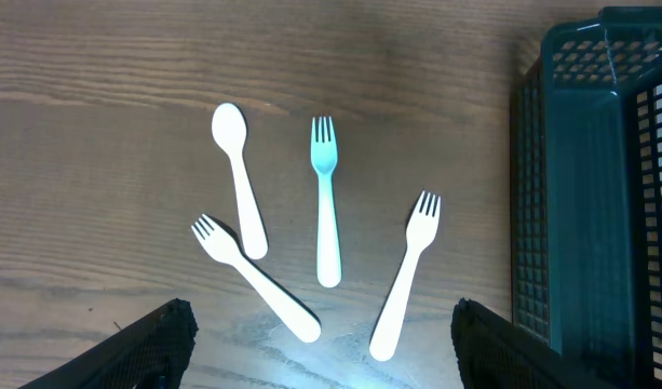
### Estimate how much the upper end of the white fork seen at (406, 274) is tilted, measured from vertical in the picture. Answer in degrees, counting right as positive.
19

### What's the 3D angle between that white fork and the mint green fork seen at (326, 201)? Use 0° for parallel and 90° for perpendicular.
23 deg

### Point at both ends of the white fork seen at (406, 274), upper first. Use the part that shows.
(434, 194) and (376, 359)

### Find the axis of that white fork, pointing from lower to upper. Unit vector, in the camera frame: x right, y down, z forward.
x=0.35, y=-0.94, z=0.07

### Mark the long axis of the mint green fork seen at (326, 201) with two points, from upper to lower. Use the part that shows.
(322, 117) and (330, 287)

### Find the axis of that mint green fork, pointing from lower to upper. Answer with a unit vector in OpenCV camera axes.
x=-0.05, y=-0.99, z=0.11

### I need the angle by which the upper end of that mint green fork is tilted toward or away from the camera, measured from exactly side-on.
away from the camera by 5 deg

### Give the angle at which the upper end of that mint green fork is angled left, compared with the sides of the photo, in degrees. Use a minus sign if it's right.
3

